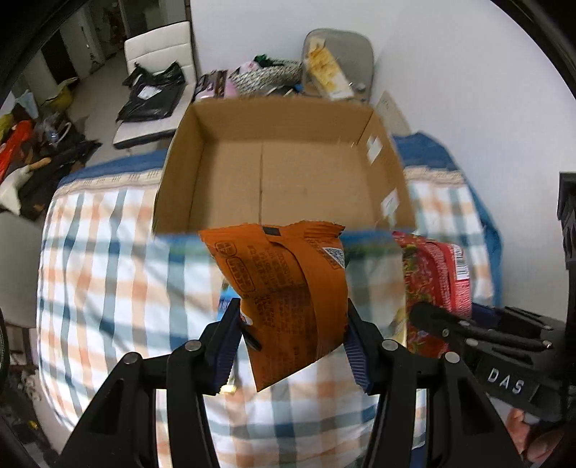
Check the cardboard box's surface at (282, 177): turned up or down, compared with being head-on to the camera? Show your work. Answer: Normal (right, down, forward): x=0.08, y=-0.34, z=-0.94
Result: Up
